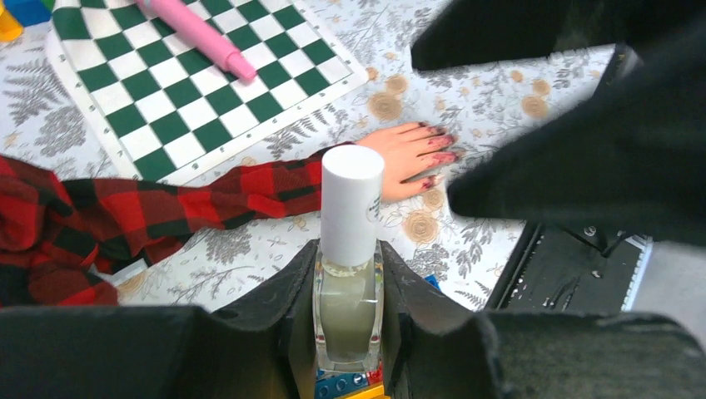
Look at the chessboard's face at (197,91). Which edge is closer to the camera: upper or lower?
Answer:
the lower edge
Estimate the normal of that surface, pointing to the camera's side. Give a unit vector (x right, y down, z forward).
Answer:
(0.12, -0.36, -0.93)
